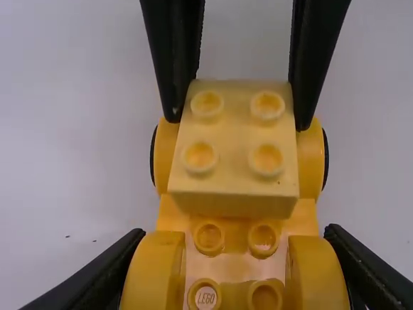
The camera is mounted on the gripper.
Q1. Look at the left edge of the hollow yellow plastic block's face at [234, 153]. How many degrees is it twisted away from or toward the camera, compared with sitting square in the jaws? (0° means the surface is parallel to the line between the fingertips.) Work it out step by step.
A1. Normal (right, down, forward): x=-0.11, y=-0.38, z=-0.92
Line between the fingertips: x=0.99, y=0.00, z=-0.10
Result: 1 degree away

